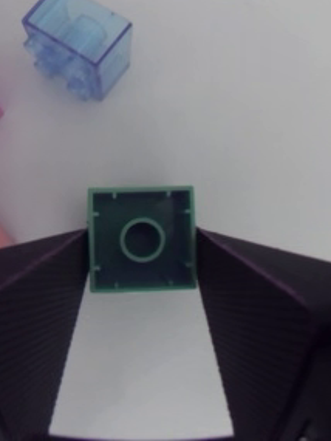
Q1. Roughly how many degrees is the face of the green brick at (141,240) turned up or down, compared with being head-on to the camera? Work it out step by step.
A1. Normal (right, down, forward): (0.08, 0.07, -0.99)
Result: 7 degrees down

